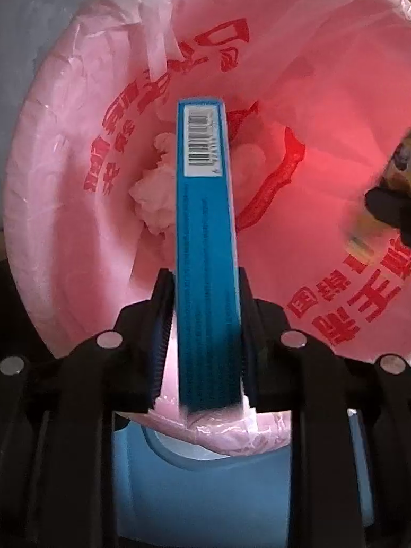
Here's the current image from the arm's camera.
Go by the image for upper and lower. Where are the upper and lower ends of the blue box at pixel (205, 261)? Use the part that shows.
(200, 98) and (210, 423)
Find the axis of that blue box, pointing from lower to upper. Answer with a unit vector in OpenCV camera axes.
[-0.03, -0.97, 0.23]
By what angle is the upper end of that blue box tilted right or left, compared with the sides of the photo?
2° left
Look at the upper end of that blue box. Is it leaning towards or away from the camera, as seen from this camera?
away from the camera
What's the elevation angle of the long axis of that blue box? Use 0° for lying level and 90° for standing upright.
35°
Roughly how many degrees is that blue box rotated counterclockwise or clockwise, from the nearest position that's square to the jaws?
2° counterclockwise
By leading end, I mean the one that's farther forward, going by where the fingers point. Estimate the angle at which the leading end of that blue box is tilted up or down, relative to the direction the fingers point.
48° up
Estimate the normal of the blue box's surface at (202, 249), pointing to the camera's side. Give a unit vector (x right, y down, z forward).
[0.04, -0.22, -0.97]
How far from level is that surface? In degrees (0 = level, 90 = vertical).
36°
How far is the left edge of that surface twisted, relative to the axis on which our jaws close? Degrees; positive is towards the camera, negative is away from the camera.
1
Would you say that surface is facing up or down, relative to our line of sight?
up
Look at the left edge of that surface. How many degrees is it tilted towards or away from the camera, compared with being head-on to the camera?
2° towards the camera
